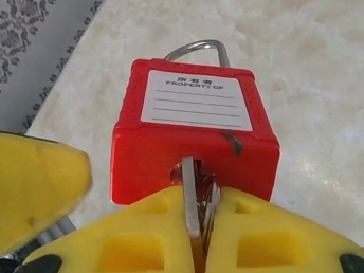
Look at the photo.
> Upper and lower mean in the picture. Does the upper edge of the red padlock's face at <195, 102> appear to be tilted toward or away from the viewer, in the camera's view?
away
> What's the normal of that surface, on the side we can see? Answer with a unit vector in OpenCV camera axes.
(0.05, -0.84, -0.54)
